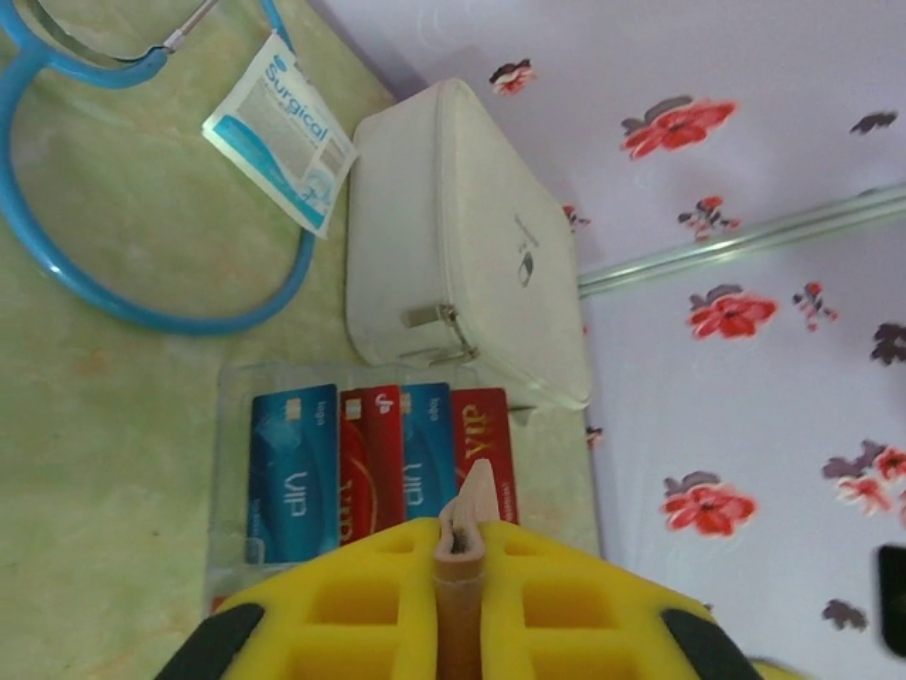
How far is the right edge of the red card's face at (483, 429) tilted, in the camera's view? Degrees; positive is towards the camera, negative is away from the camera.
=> -10
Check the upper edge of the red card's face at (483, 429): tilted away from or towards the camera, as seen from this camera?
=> Away from the camera
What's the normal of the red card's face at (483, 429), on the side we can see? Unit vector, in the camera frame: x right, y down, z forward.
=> (0.12, -0.32, -0.94)
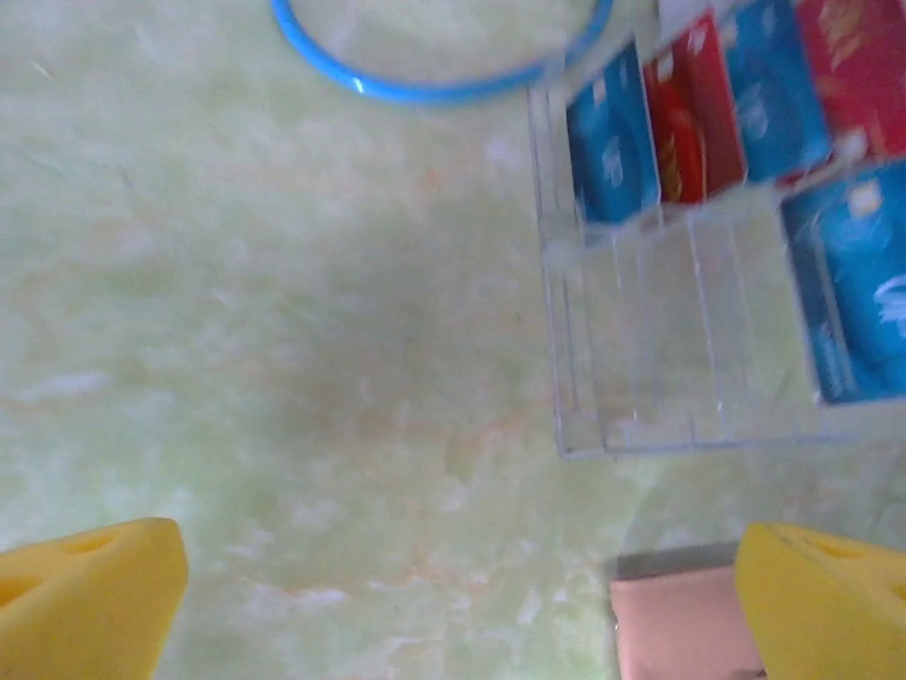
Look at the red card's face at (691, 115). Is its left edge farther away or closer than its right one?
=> Farther away
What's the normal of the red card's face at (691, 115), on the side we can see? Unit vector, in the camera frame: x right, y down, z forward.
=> (-0.79, -0.12, -0.60)
